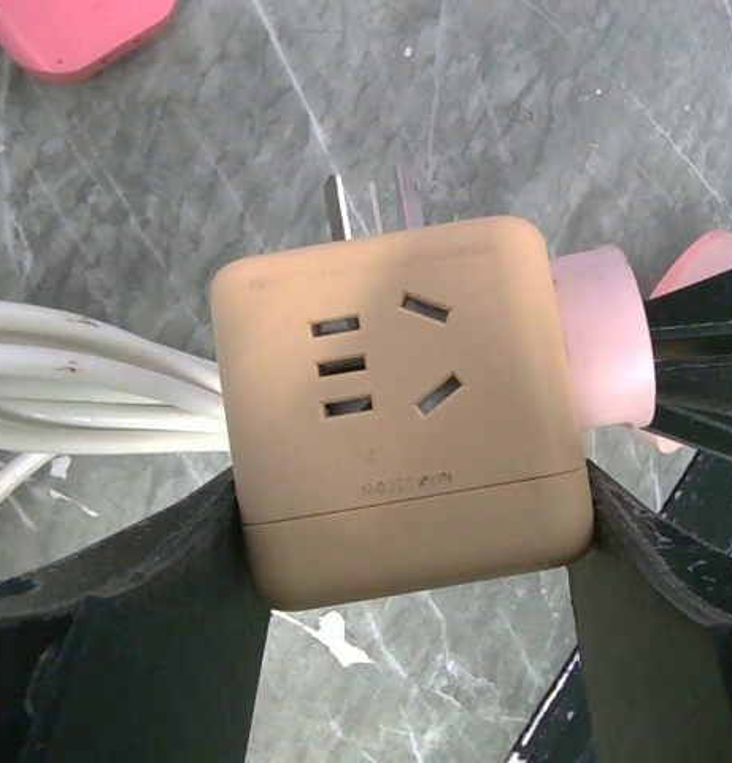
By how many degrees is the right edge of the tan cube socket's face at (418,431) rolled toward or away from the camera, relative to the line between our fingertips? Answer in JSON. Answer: {"direction": "away", "degrees": 2}
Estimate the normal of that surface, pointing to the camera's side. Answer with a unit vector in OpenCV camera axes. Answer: x=-0.09, y=-0.08, z=-0.99
